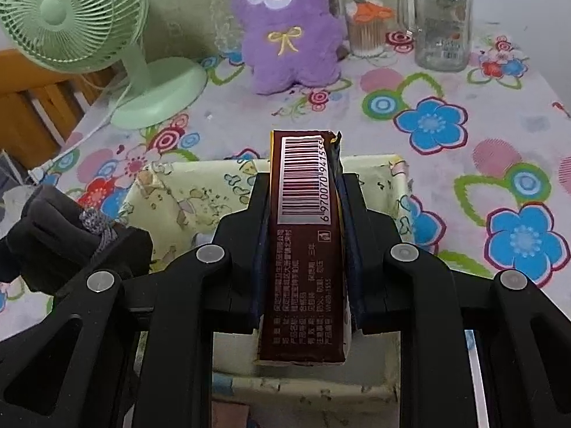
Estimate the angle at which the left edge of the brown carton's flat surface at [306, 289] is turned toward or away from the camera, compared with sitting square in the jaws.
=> Away by 2°
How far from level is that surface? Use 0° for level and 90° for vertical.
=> 20°
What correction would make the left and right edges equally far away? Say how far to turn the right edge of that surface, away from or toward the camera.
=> Turn it away from the camera by 1°
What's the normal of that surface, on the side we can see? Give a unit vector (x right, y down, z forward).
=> x=-0.07, y=-0.30, z=-0.95
